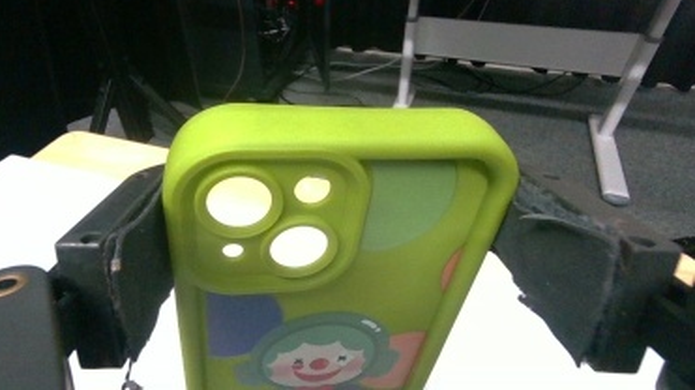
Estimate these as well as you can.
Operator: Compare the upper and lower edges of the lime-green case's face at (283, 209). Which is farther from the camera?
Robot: the lower edge
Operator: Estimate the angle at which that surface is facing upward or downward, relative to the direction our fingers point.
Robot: 12 degrees downward
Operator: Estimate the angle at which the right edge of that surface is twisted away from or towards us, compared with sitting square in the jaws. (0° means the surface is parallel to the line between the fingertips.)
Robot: 7 degrees away from us
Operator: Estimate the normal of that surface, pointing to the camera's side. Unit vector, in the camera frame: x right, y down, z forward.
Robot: (0.23, 0.56, -0.79)
